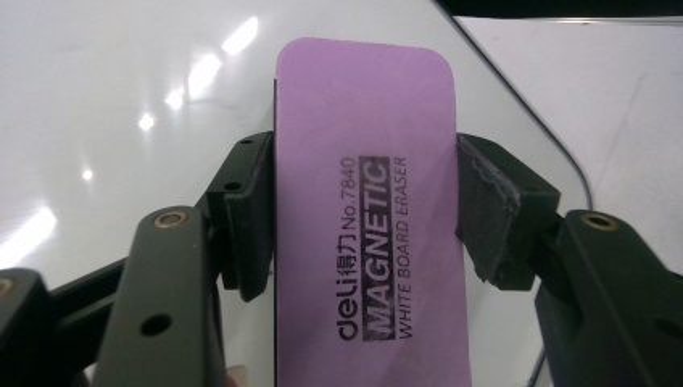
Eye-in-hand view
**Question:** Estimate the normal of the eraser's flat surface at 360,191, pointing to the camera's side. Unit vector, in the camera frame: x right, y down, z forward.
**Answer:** (0.15, -0.11, -0.98)

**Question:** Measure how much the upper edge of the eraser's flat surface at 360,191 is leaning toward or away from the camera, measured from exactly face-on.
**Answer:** 7° away

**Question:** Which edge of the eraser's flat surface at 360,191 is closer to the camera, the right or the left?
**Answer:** Left

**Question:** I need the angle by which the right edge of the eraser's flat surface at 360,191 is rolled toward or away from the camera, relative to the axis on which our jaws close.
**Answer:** 9° away

